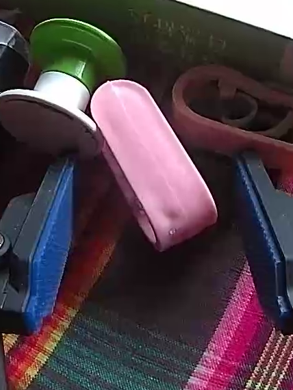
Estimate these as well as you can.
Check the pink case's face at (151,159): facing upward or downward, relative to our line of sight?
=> Upward.
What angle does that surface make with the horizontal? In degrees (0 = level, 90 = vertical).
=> 10 degrees.
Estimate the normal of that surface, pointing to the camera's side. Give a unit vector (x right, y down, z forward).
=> x=0.03, y=-0.17, z=-0.98
